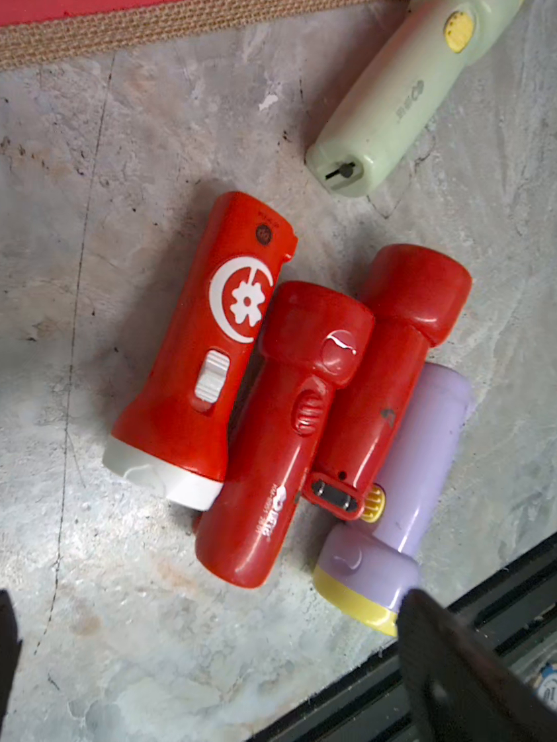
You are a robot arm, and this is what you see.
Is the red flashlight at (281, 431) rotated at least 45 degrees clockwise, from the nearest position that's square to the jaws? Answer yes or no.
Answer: No
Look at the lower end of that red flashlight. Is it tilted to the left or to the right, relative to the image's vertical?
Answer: To the left
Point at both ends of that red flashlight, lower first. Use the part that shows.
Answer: (228, 581) and (331, 289)
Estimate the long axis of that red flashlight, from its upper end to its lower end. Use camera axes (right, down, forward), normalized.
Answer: x=-0.35, y=0.94, z=-0.03
